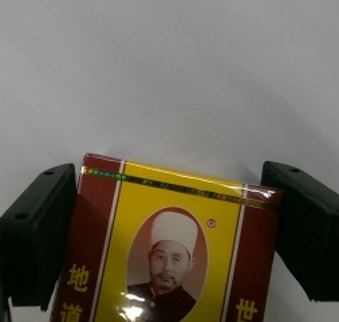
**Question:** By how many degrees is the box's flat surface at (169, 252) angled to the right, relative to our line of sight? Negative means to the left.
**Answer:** 4

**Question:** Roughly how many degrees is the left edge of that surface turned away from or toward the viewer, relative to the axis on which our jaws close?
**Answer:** 2 deg away from the viewer

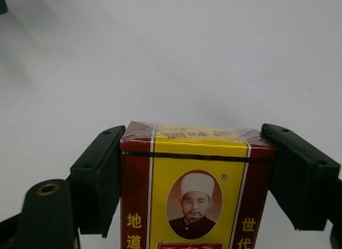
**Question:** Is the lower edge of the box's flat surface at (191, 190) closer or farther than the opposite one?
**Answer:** Farther

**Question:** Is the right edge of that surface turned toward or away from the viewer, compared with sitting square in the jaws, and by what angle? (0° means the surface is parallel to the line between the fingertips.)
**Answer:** 2 deg away from the viewer

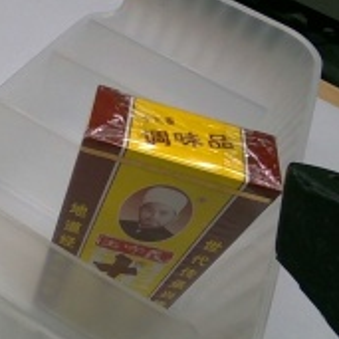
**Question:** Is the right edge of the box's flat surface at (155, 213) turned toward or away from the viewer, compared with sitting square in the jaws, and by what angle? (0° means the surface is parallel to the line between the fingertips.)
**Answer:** 10 deg toward the viewer

